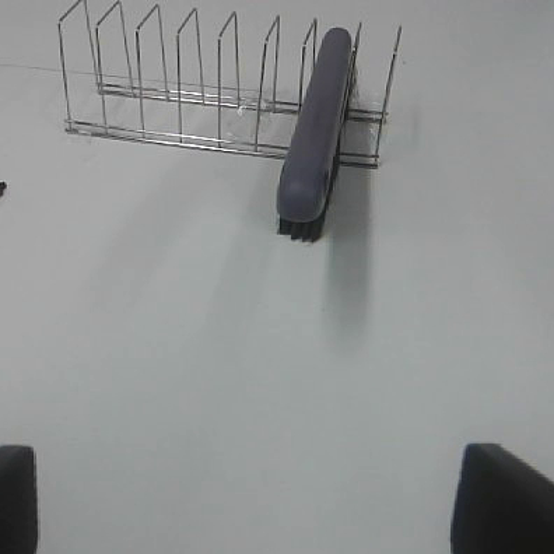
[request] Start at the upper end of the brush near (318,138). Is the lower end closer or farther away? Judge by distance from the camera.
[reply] closer
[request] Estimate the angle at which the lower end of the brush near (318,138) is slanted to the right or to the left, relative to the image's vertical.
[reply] 13 degrees left
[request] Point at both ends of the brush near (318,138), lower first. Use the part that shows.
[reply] (295,239) and (342,28)
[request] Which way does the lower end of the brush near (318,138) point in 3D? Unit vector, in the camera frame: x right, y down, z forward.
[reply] x=-0.14, y=0.60, z=-0.79
